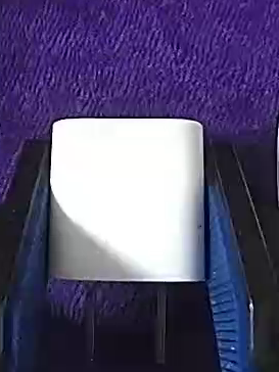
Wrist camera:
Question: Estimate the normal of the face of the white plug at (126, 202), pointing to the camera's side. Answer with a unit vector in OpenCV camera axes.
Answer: x=-0.13, y=-0.13, z=-0.98

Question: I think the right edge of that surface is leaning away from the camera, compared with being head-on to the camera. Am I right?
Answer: no

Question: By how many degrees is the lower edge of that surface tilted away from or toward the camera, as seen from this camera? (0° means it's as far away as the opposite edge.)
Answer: toward the camera by 6 degrees

